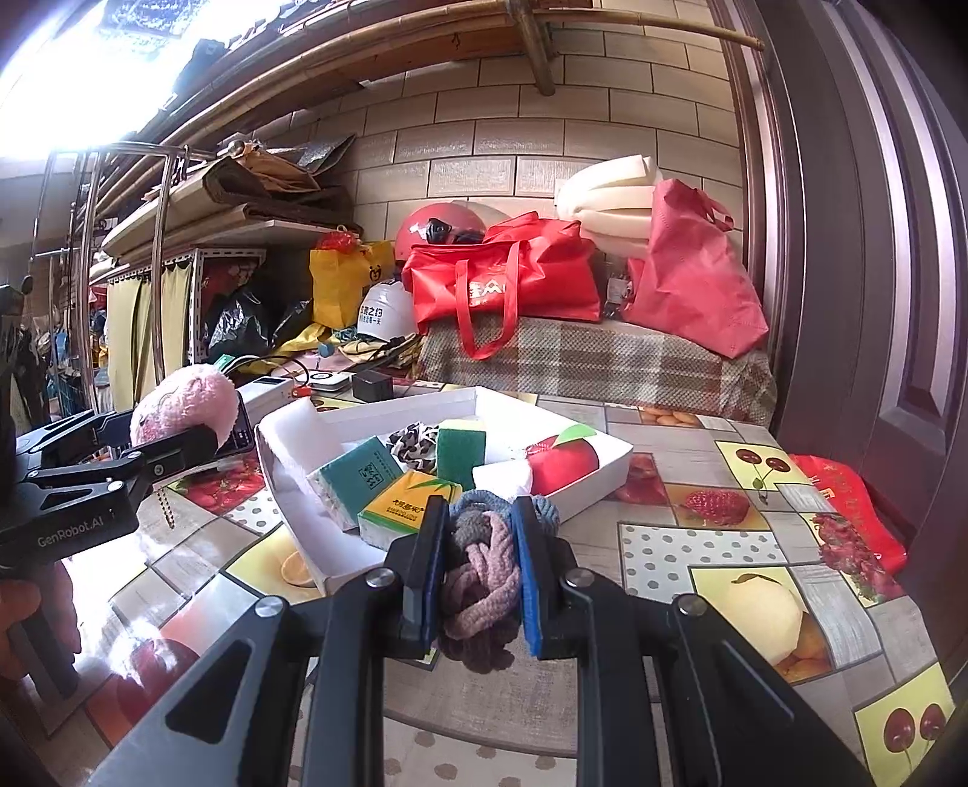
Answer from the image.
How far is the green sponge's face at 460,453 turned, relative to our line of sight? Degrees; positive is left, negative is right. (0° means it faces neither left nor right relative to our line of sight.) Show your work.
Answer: Normal (right, down, forward): x=-0.07, y=0.17, z=-0.98
Result: 8
